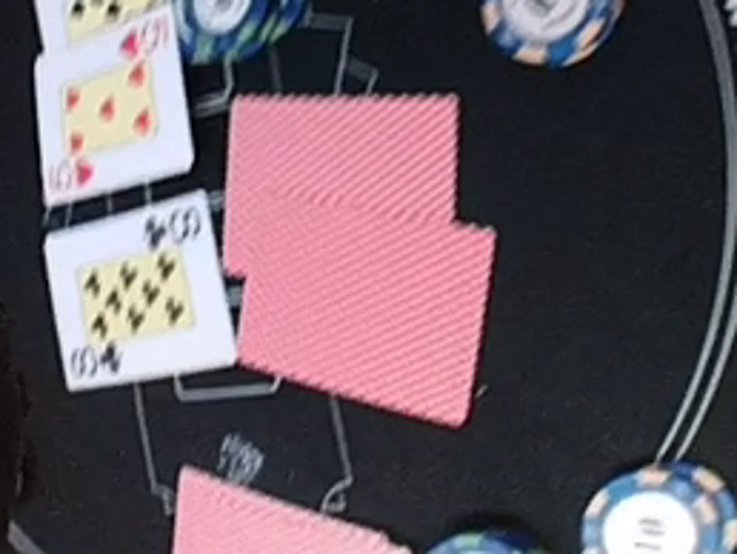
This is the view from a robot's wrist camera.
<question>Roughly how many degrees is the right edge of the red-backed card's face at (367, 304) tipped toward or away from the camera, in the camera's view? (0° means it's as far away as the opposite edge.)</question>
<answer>toward the camera by 29°</answer>
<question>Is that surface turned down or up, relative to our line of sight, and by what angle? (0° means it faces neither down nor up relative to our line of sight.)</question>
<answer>down by 5°</answer>
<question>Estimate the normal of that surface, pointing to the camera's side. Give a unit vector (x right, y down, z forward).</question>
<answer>(-0.48, 0.05, -0.87)</answer>
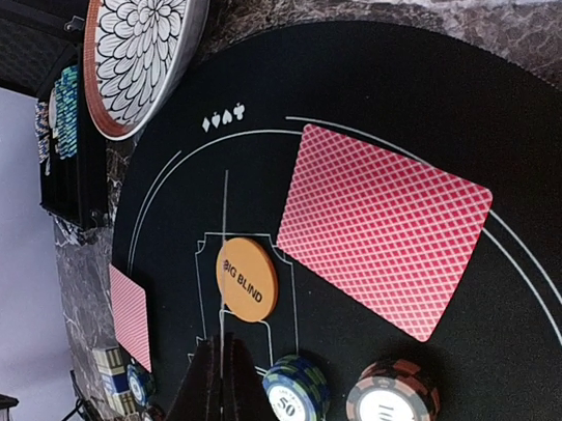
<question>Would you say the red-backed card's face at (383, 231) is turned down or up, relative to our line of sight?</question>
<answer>down</answer>
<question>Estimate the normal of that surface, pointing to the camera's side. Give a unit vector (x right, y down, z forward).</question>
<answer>(-0.68, 0.10, -0.72)</answer>
